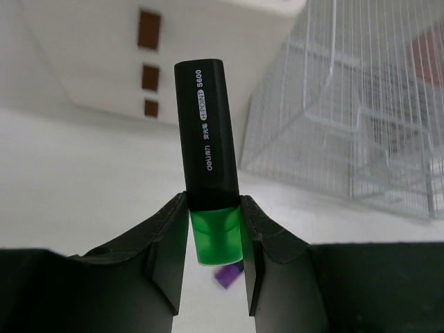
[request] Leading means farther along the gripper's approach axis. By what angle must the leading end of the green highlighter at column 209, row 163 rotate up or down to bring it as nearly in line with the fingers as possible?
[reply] Turn it down by 46 deg
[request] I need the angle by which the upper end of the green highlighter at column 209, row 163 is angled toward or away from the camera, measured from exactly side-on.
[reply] Toward by 6 deg
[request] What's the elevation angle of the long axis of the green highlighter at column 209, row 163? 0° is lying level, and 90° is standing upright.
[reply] 22 deg
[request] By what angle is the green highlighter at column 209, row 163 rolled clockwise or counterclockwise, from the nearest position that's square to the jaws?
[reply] Counterclockwise by 9 deg
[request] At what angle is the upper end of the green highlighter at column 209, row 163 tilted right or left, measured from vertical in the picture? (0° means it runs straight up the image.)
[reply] Left by 7 deg
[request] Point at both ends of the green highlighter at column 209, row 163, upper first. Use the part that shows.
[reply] column 195, row 60 and column 222, row 265
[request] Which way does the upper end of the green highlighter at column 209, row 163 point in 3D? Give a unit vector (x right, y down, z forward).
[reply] [-0.12, -0.99, -0.11]
